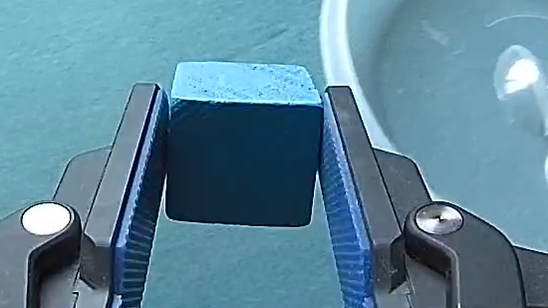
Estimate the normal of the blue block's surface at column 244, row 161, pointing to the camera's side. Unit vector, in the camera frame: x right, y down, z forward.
[0.07, 0.51, -0.86]
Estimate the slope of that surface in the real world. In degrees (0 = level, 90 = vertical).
60°
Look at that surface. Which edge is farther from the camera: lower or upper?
the lower edge
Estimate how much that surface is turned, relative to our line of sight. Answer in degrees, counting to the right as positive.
1
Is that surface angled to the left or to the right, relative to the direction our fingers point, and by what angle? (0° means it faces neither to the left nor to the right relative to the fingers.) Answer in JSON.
{"direction": "none", "degrees": 0}
